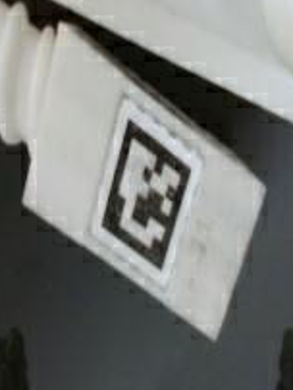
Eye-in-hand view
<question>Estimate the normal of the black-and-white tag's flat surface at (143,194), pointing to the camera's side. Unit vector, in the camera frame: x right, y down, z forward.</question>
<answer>x=0.04, y=0.25, z=-0.97</answer>
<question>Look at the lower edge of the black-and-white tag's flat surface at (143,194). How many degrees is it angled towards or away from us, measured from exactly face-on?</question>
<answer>Away by 15°</answer>
